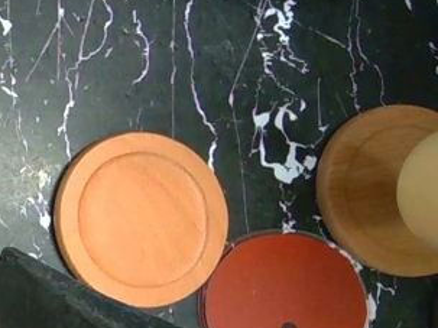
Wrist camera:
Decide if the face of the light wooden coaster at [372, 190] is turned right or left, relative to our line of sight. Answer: right
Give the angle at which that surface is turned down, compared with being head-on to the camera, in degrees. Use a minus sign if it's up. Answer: -6
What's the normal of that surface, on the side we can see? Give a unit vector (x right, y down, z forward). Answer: x=0.57, y=-0.11, z=-0.82
